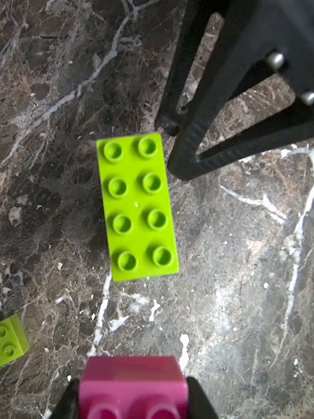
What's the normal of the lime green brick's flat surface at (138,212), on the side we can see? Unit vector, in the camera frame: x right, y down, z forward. [0.12, -0.13, -0.98]
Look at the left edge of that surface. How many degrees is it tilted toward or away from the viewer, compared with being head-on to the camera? Toward by 3 degrees.
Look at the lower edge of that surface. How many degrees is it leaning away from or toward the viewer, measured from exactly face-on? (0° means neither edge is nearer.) Toward by 7 degrees.
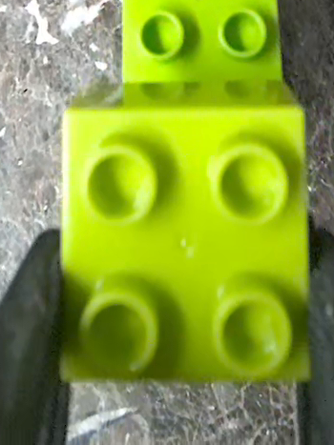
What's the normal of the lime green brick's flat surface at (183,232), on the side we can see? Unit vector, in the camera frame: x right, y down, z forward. [-0.05, 0.24, -0.97]
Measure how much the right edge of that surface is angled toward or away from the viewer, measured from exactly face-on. Toward by 1 degree.
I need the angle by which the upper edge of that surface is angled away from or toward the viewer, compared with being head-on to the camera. Toward by 14 degrees.
